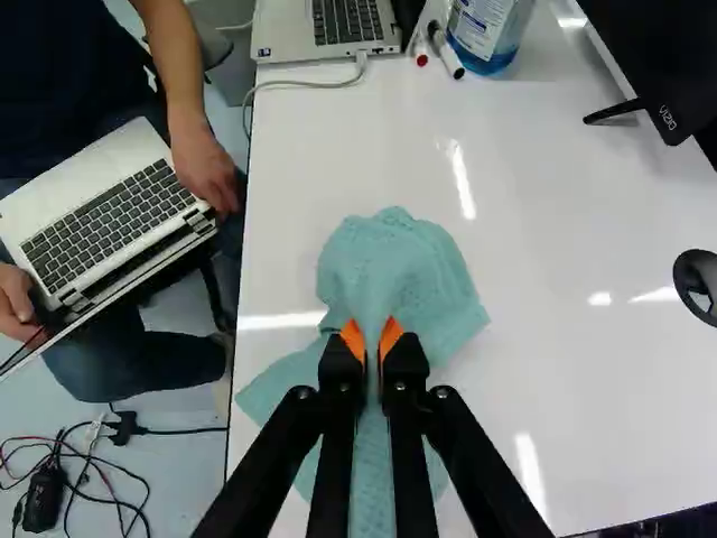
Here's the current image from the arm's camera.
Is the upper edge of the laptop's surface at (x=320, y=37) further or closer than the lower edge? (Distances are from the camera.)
further

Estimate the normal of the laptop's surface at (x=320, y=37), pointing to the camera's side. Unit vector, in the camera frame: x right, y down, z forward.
(-0.05, -0.36, -0.93)

